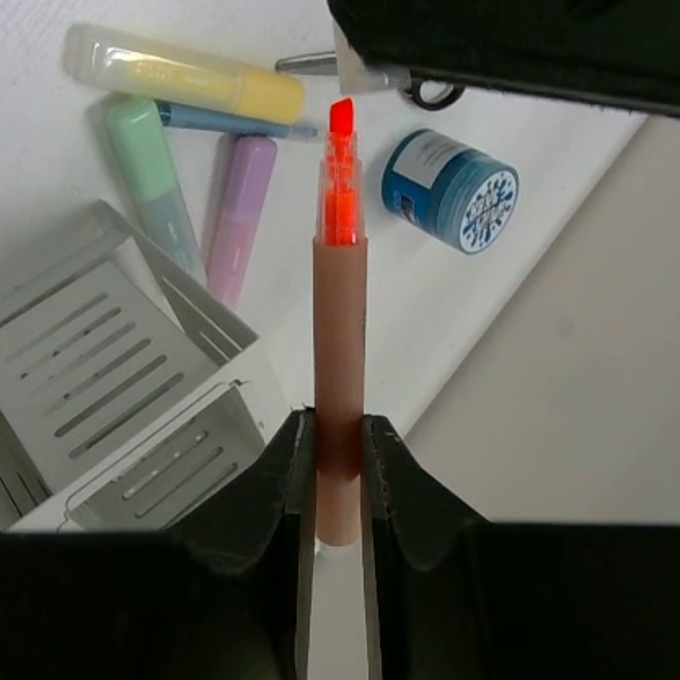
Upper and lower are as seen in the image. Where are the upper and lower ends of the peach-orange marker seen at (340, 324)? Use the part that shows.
(341, 100) and (339, 545)

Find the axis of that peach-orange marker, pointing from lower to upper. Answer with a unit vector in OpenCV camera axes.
(0.00, -0.93, -0.37)

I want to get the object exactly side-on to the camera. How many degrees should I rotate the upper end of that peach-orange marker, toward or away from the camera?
turn it away from the camera by 23°

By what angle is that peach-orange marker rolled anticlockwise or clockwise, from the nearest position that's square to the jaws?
clockwise by 1°

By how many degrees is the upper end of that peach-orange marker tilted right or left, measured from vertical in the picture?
0°

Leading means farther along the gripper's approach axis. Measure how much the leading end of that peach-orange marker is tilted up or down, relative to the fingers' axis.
up by 62°

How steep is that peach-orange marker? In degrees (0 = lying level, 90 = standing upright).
16°

